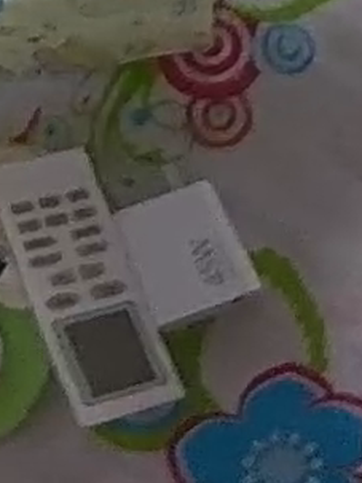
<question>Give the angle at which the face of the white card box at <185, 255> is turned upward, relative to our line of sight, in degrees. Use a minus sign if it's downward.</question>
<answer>10</answer>
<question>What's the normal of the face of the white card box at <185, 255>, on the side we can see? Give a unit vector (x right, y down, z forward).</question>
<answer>(-0.08, -0.19, -0.98)</answer>
